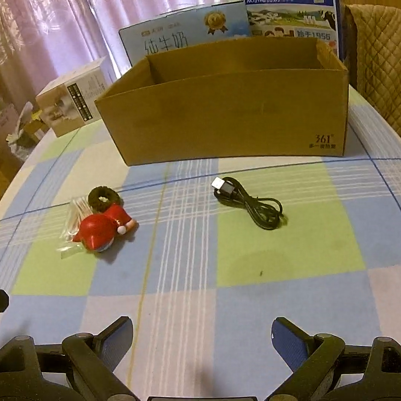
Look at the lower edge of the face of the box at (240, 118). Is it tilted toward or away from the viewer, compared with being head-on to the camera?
Away.
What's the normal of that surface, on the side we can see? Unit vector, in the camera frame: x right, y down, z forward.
x=-0.18, y=0.73, z=-0.66
